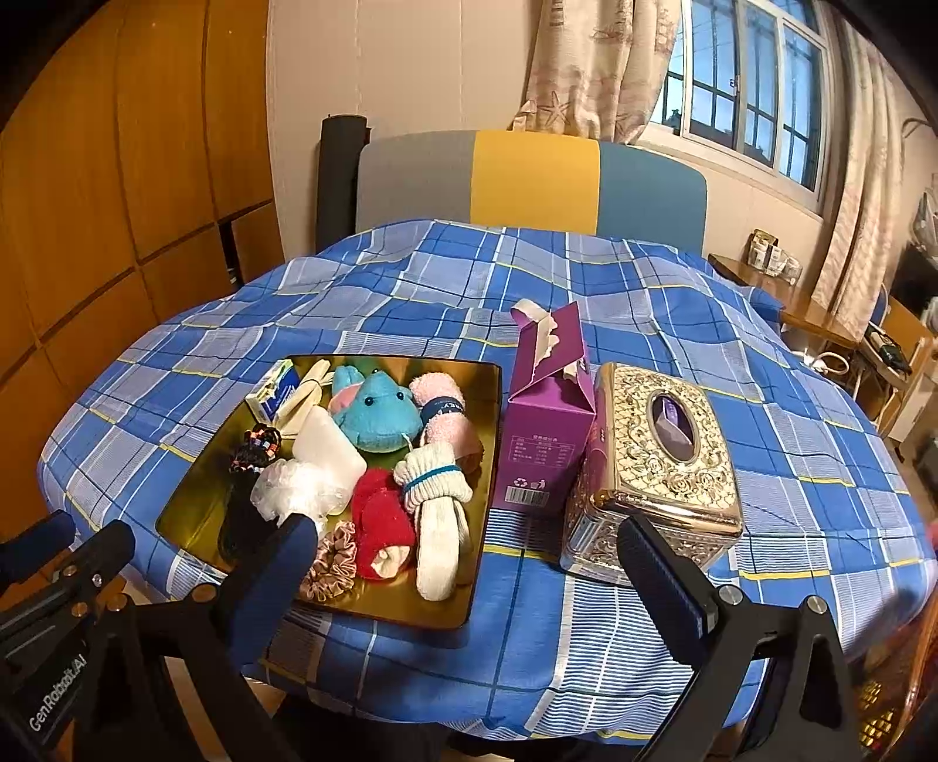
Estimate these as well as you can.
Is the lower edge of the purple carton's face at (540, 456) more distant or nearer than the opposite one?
More distant
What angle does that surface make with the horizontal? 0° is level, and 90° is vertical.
87°
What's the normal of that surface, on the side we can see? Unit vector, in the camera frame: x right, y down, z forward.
x=-0.17, y=0.55, z=-0.82
